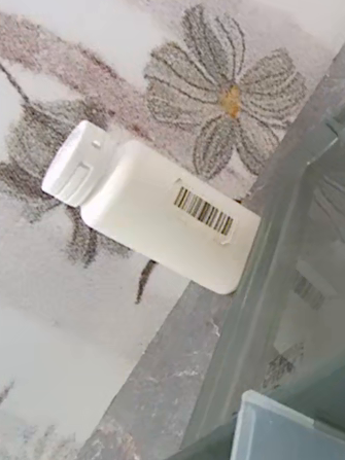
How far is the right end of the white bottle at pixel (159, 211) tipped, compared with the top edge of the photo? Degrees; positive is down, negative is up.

31

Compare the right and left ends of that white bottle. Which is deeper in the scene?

right

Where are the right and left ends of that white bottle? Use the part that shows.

(248, 266) and (58, 150)

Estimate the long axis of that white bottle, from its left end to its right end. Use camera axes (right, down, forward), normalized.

x=0.83, y=0.50, z=0.23

